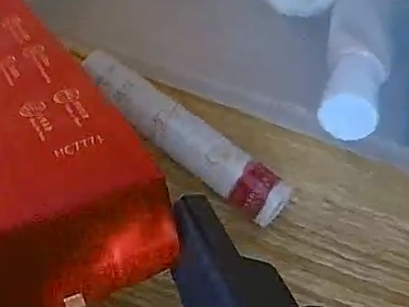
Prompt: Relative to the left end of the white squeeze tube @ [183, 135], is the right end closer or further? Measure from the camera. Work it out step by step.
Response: Ends: right [281, 211]; left [84, 60]
Axis, left to right (right, down, forward): (0.75, 0.57, -0.34)
Result: Closer.

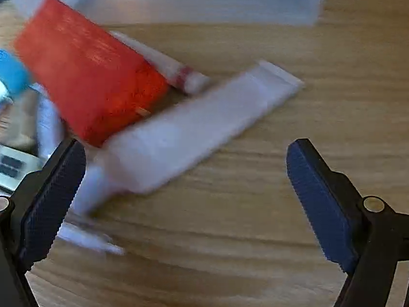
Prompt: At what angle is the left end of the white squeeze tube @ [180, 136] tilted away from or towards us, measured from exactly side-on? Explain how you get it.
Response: Ends: left [65, 199]; right [292, 65]
Axis, right to left (right, down, forward): (-0.81, 0.52, -0.27)
Result: 17° towards us.

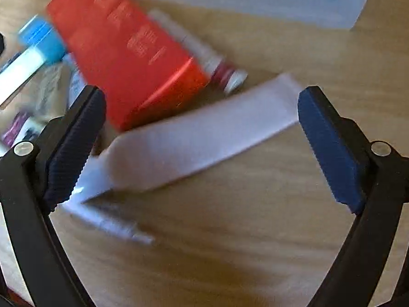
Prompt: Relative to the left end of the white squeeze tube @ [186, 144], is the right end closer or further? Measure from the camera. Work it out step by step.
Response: Ends: right [303, 90]; left [63, 183]
Axis, left to right (right, down, forward): (0.90, -0.39, 0.20)
Result: Further.

